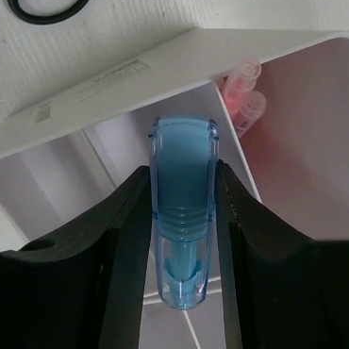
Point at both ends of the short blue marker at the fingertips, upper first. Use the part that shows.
(181, 117) and (185, 309)

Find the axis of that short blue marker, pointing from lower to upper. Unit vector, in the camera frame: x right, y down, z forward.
x=-0.03, y=-0.93, z=-0.36

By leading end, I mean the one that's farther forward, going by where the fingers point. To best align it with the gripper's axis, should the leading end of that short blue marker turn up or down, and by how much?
Turn it down by 54°.

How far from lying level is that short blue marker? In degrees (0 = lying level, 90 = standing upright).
3°.

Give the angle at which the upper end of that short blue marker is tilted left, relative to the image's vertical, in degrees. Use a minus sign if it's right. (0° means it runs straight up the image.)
1

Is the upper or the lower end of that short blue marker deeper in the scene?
Lower.

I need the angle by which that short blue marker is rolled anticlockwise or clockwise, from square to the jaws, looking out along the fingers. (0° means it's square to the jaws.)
0°.

